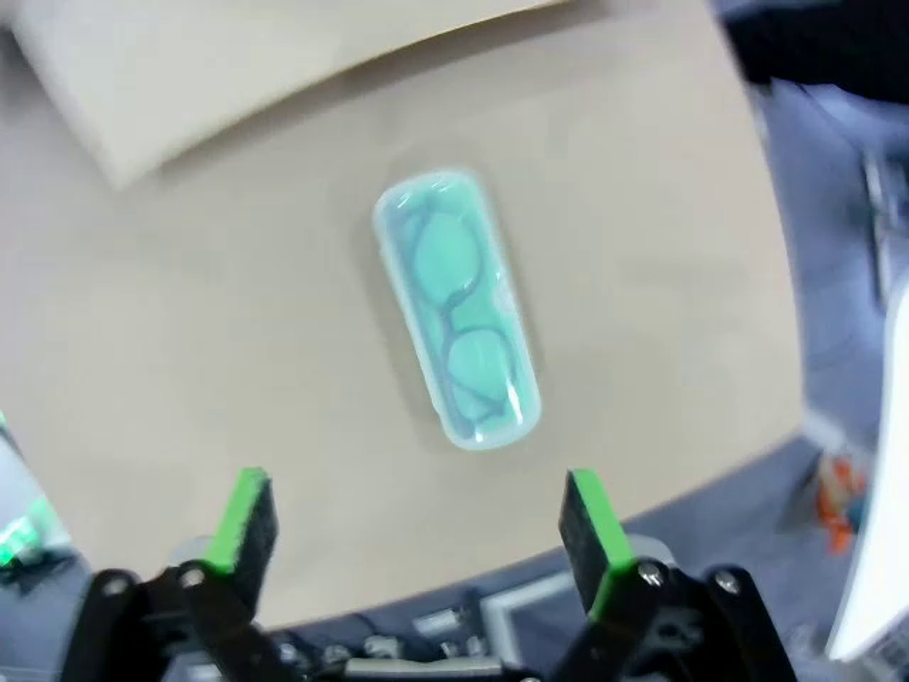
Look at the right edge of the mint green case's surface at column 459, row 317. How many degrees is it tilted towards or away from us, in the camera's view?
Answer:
Away by 10°.
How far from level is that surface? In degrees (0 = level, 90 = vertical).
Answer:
5°.
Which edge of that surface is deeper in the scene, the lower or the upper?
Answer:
Lower.
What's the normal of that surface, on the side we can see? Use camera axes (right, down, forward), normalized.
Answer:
[0.16, 0.19, -0.97]
